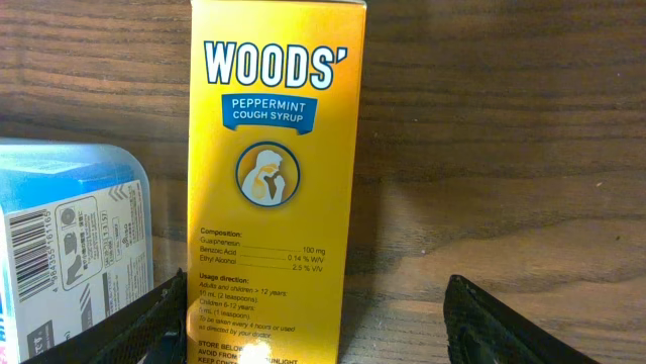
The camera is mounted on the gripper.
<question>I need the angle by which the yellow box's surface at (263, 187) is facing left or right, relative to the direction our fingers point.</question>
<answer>left by 1 deg</answer>
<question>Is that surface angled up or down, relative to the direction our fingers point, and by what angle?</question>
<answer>up by 16 deg</answer>
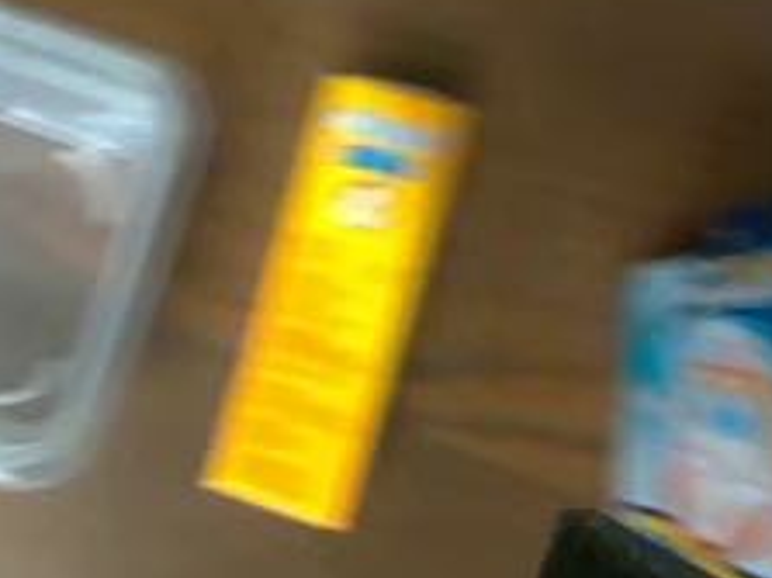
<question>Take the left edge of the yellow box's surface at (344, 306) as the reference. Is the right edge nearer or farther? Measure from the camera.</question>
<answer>farther</answer>
